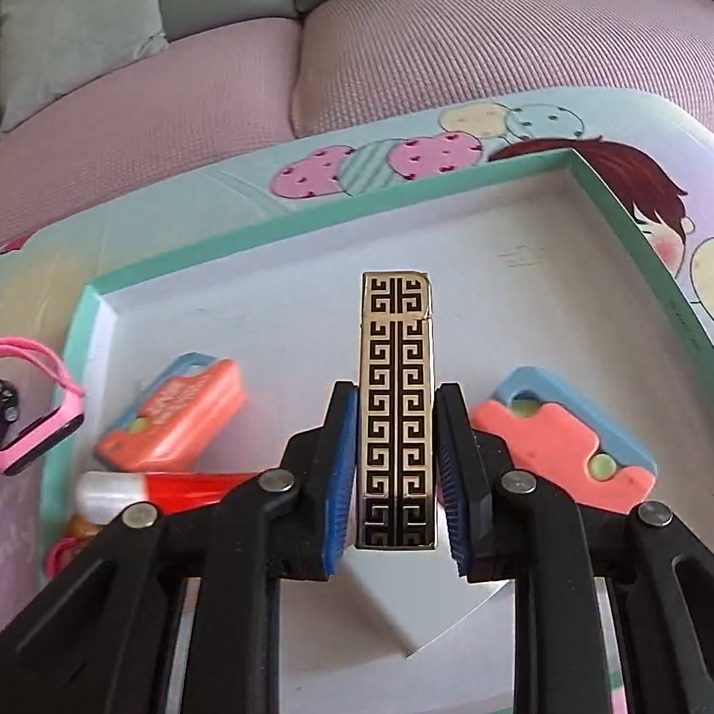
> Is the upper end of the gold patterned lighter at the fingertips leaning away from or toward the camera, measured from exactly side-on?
Away
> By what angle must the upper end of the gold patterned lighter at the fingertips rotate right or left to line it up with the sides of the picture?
0°
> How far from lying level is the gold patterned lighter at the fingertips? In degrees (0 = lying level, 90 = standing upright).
3°
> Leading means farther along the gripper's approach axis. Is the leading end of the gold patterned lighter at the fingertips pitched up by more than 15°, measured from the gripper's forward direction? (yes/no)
Yes
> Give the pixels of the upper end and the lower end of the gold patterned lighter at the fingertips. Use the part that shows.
(397, 271) and (395, 550)
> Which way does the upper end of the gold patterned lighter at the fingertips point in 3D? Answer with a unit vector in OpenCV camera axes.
x=0.05, y=-0.89, z=0.45
